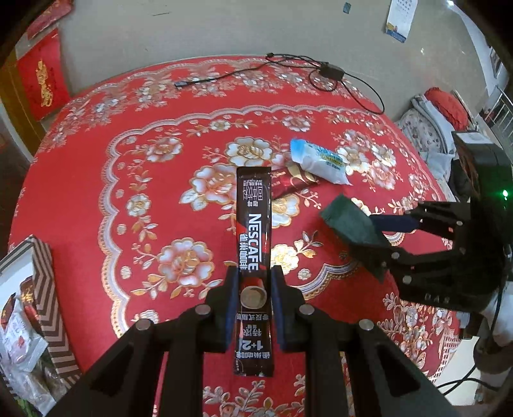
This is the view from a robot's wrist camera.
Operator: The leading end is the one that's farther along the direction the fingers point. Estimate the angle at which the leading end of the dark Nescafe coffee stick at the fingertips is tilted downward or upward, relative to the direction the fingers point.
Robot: Upward by 55°
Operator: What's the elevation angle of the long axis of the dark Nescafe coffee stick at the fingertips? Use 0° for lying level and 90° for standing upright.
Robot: 6°
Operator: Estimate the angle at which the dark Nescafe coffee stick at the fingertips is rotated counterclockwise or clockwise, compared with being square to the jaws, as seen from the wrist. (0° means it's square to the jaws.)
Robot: Counterclockwise by 1°
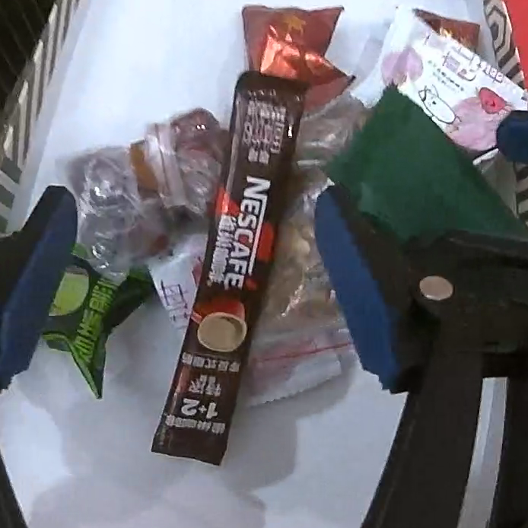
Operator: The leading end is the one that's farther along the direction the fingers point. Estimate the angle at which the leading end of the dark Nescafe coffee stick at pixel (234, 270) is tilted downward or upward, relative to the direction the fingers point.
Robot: Upward by 59°
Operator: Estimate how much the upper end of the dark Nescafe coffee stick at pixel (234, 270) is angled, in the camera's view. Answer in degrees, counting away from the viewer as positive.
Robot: -9
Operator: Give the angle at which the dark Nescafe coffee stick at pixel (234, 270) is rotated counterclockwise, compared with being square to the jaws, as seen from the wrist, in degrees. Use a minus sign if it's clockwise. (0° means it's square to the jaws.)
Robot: -15
